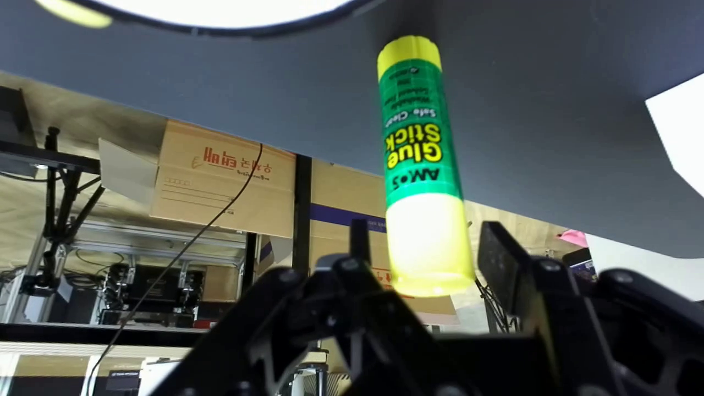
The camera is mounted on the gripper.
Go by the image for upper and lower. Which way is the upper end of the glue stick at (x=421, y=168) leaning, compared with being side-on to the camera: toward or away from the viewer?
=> Away.
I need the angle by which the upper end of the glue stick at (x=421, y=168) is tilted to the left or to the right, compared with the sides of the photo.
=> 7 deg left.
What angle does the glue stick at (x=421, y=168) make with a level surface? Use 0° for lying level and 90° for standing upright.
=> 86 deg.
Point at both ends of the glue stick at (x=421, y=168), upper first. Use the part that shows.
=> (x=405, y=36) and (x=437, y=296)
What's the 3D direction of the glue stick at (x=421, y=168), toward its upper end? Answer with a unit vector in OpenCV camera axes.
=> (-0.04, -0.92, 0.39)
